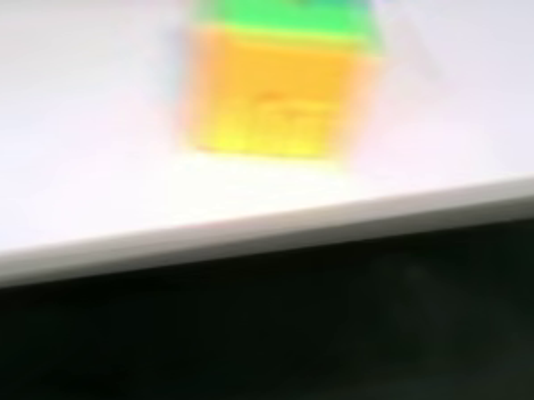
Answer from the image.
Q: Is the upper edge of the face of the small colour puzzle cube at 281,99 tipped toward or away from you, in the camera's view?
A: toward
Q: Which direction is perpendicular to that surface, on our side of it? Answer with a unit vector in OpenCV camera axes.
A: x=0.06, y=0.76, z=-0.64
